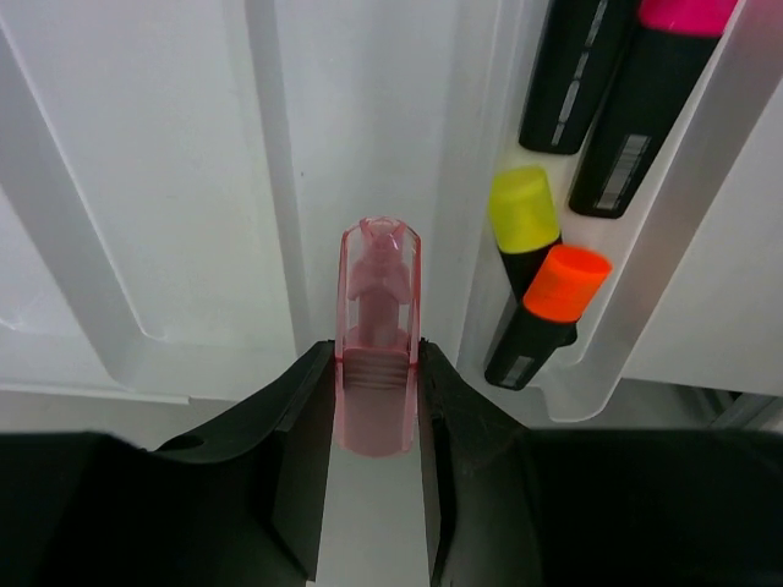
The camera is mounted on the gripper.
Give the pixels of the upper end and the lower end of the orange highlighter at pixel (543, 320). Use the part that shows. (589, 249) and (498, 388)
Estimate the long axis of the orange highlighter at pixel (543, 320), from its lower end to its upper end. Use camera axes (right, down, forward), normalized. [0.12, -0.61, -0.79]
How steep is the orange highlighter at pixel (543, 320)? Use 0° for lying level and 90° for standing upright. 10°
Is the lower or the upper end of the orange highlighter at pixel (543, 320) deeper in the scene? the lower end
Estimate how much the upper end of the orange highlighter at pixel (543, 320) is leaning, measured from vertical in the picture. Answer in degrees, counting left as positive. -33
